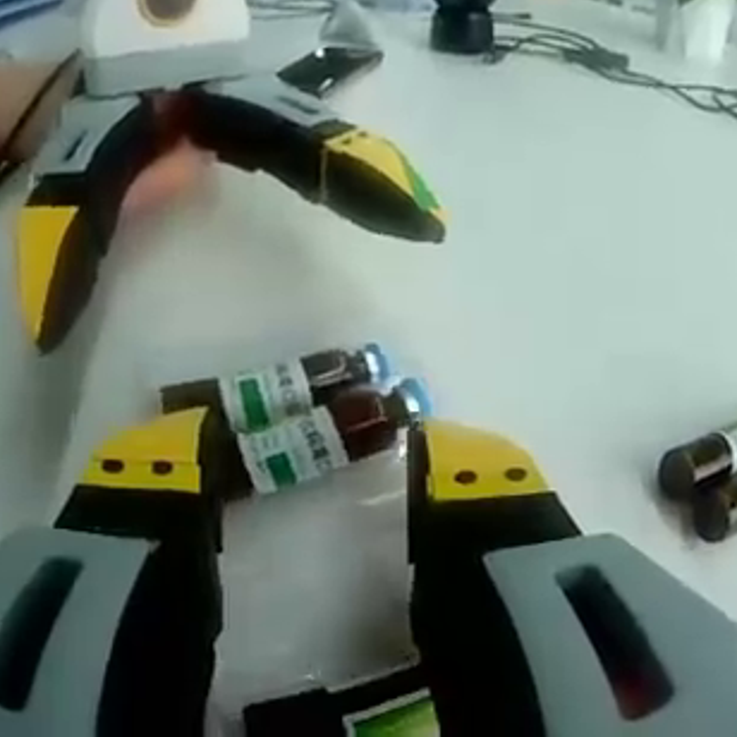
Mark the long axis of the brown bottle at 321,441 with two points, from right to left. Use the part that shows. 425,394 and 214,481
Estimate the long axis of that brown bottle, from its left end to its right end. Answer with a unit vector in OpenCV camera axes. x=0.87, y=-0.37, z=0.32
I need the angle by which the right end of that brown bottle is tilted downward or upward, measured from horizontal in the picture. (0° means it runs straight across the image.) 22 deg upward.
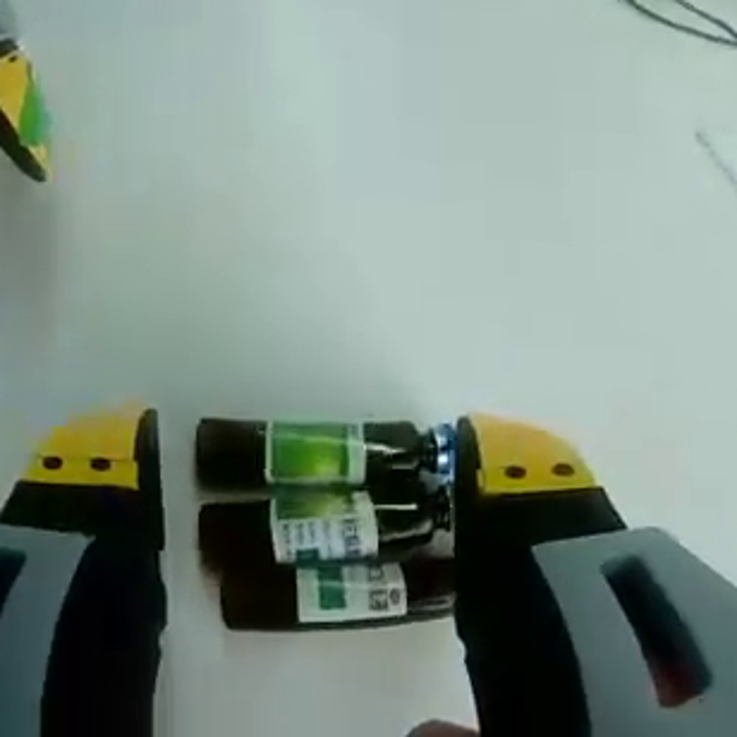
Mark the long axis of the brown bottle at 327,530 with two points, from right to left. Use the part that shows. 452,513 and 200,532
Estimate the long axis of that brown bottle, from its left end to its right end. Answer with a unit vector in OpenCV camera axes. x=0.99, y=-0.09, z=0.12
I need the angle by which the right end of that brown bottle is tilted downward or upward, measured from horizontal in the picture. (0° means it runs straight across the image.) 4 deg upward.
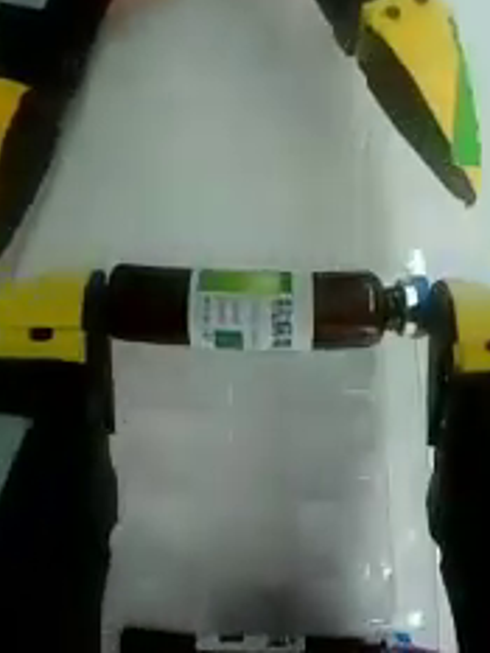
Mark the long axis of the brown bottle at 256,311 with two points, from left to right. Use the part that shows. 102,299 and 410,309
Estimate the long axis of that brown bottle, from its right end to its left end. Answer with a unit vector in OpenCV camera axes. x=-1.00, y=-0.03, z=-0.03
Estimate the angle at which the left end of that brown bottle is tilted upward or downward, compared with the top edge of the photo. 2 deg upward.
